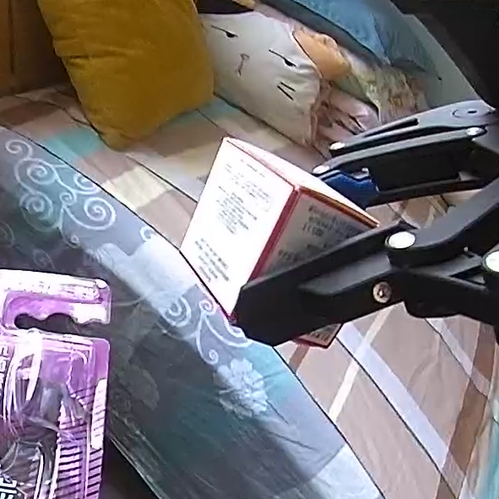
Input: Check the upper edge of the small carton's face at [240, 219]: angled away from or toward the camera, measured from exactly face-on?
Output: Away
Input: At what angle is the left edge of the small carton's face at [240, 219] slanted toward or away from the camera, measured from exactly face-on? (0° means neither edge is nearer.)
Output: Away by 56°
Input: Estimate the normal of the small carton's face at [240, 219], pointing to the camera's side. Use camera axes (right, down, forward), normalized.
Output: x=-0.79, y=-0.24, z=-0.57
